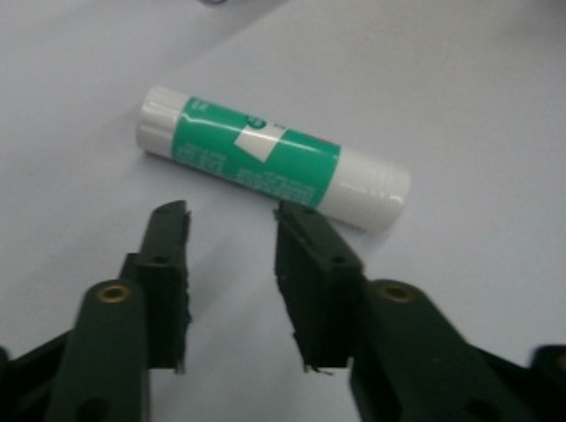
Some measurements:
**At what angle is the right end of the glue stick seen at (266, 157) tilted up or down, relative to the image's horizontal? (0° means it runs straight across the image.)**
20 deg down

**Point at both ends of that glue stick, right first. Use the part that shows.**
(403, 207) and (139, 111)

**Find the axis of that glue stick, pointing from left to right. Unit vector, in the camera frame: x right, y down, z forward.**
(0.93, 0.36, 0.12)

